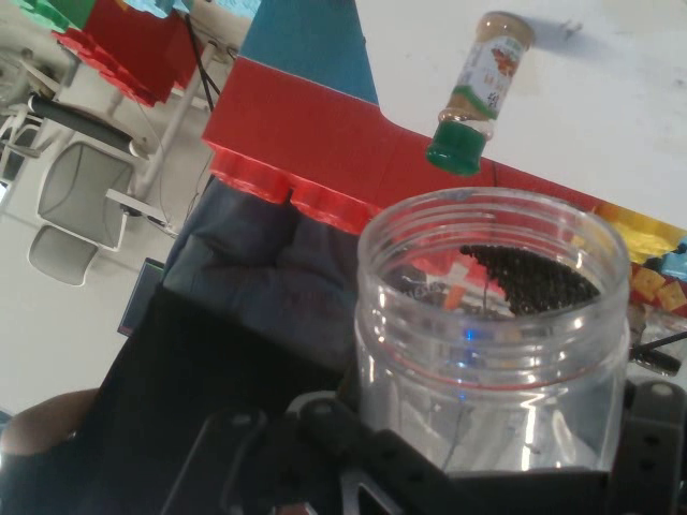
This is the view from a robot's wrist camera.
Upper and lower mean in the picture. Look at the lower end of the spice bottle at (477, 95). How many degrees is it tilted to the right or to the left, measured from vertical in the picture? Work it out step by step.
Ends: lower (448, 171); upper (509, 14)
Result: left by 21°

